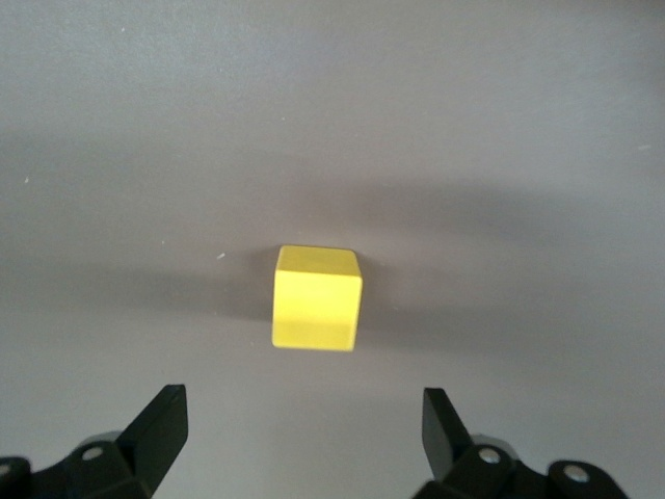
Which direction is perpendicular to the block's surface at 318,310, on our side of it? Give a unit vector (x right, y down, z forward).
(0.01, 0.30, -0.95)
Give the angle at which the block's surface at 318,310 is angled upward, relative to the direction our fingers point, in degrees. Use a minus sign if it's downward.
-11
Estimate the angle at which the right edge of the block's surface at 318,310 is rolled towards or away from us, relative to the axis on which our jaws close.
1 degree away from us
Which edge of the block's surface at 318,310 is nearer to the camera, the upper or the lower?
the upper edge
